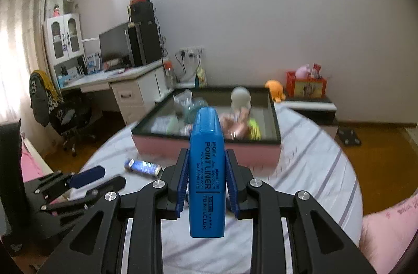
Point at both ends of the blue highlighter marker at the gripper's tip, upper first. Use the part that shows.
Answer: (x=209, y=107) and (x=206, y=238)
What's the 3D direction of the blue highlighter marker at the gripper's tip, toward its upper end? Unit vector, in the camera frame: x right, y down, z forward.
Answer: x=0.02, y=-0.95, z=0.33
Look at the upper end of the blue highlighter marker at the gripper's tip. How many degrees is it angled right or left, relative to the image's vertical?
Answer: 1 deg right
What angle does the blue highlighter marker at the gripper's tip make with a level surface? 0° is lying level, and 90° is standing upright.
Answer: 33 deg
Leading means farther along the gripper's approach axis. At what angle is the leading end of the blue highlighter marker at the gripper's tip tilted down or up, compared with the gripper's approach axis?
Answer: 48 deg up
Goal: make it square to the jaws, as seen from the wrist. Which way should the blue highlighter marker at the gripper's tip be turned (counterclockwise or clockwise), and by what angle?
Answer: turn it 2 deg counterclockwise
